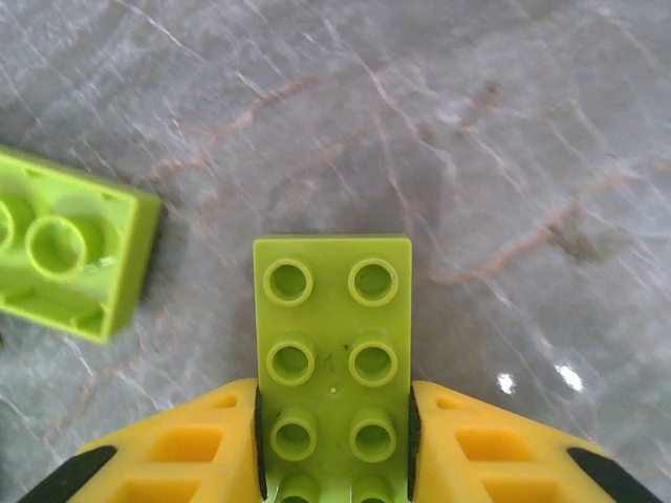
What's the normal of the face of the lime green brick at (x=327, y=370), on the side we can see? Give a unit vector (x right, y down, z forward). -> [-0.04, 0.11, -0.99]
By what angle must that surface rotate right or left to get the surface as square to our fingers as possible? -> turn it right by 1°
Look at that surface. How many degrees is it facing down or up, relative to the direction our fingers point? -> up by 20°
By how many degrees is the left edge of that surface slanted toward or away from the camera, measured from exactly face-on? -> away by 3°
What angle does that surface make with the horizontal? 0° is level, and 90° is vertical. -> 3°
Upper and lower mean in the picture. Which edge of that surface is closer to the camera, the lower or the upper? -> upper
